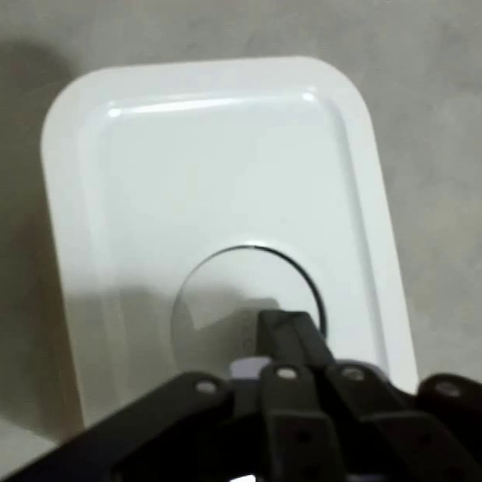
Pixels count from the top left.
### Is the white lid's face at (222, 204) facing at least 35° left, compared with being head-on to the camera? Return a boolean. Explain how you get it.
Normal (right, down, forward): [0.33, -0.16, -0.93]
Result: false

